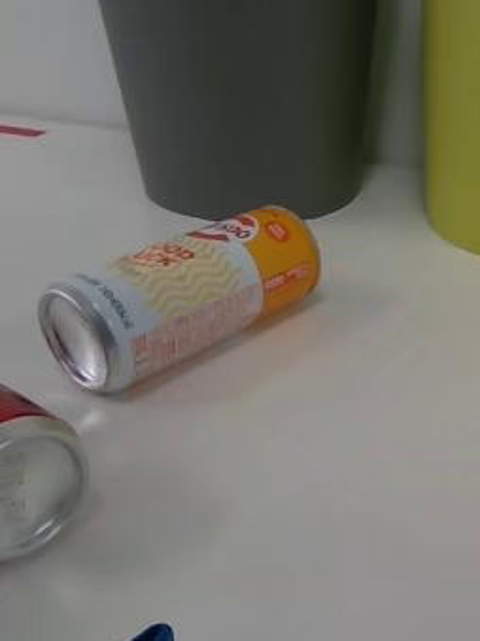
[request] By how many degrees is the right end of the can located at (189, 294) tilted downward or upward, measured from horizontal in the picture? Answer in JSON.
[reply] {"direction": "up", "degrees": 26}
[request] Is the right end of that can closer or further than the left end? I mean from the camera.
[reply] further
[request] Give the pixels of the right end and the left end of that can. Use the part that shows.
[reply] (311, 234) and (57, 360)
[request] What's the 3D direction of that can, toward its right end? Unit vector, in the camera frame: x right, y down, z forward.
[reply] [0.71, -0.41, 0.58]
